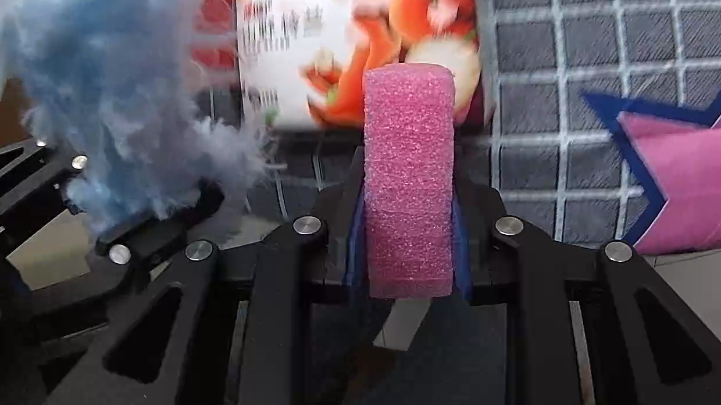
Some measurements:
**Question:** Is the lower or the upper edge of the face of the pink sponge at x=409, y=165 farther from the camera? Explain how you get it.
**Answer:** Normal (right, down, forward): (-0.21, 0.33, -0.92)
Result: The lower edge

